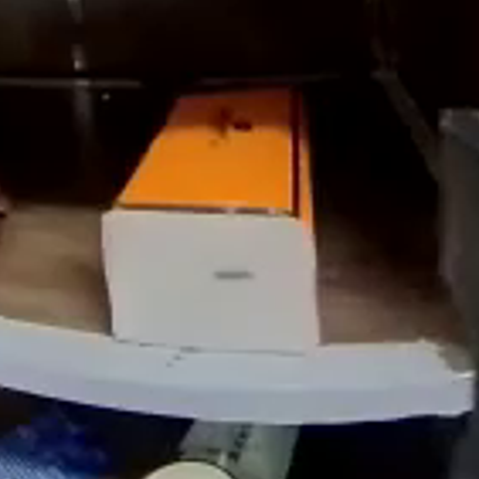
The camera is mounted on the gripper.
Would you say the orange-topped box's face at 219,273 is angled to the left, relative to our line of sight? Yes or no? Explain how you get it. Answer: Normal (right, down, forward): [-0.07, 0.69, -0.72]
Result: Yes.
